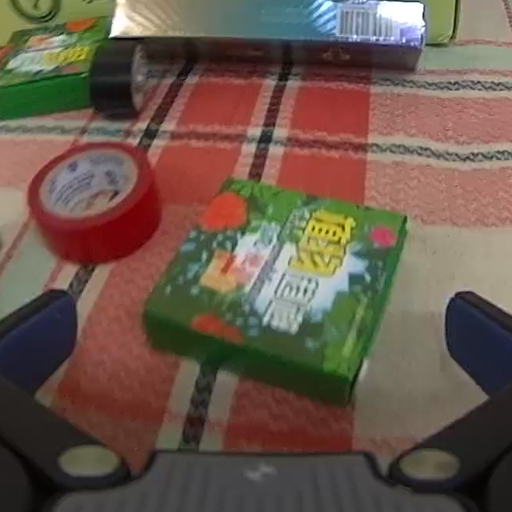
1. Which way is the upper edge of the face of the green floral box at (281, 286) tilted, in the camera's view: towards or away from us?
Away.
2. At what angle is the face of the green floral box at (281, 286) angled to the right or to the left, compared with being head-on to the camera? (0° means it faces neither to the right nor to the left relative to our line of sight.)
Left by 4 degrees.
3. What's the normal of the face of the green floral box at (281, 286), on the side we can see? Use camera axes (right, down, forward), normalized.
[-0.08, -0.64, -0.77]
